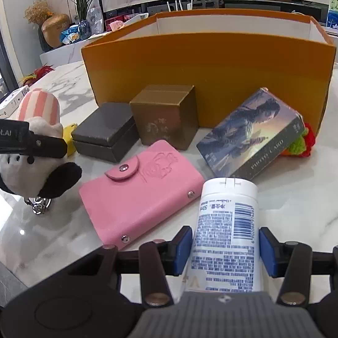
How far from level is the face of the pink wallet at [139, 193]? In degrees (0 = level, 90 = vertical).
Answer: 2°
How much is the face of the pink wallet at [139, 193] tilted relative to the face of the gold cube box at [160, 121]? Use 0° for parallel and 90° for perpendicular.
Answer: 85°
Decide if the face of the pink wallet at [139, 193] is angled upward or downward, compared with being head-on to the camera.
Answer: up
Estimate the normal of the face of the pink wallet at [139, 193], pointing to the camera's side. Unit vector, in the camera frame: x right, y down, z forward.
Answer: [-0.18, -0.68, -0.71]
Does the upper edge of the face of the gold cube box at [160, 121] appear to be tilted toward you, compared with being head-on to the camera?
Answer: yes
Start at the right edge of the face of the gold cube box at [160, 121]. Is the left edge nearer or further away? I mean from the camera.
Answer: further away
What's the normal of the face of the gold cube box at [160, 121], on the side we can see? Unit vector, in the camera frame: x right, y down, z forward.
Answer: [-0.42, 0.64, -0.64]
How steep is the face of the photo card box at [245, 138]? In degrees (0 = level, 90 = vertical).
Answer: 32°
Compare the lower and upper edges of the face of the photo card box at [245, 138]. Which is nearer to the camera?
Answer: lower
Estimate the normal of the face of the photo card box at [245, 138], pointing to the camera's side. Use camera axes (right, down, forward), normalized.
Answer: [-0.66, -0.40, -0.63]
